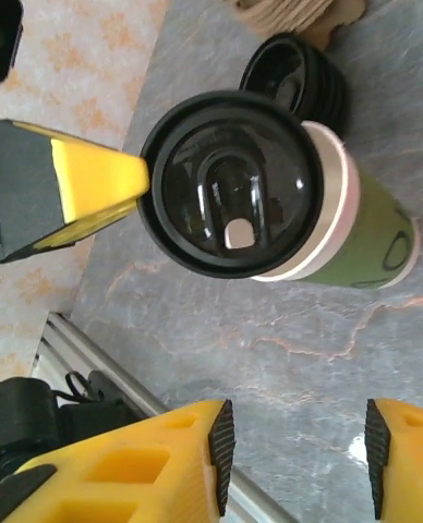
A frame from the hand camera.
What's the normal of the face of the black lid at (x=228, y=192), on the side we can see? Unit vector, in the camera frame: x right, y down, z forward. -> [-0.06, 0.13, -0.99]
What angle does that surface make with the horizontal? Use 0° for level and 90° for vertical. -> 53°
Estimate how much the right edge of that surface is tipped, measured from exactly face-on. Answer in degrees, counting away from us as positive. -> -1
